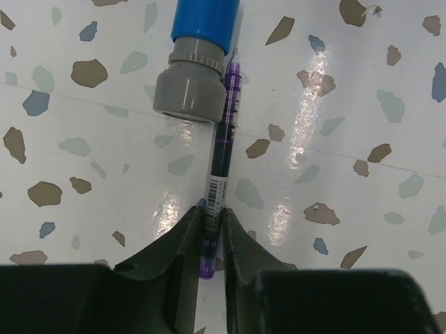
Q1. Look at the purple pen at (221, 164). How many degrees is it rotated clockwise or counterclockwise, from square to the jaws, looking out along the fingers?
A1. CW by 11°

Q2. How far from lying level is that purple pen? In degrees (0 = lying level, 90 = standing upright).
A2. 1°

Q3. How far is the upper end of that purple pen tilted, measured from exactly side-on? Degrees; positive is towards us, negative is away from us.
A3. 7

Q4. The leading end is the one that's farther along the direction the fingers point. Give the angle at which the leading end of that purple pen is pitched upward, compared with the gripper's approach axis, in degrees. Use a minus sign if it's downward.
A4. 48

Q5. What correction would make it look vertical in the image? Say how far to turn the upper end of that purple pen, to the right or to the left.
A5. turn it left by 9°

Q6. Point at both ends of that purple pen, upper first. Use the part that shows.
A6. (238, 49) and (204, 278)

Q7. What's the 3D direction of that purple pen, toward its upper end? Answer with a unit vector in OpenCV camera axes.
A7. x=0.15, y=-0.98, z=-0.11

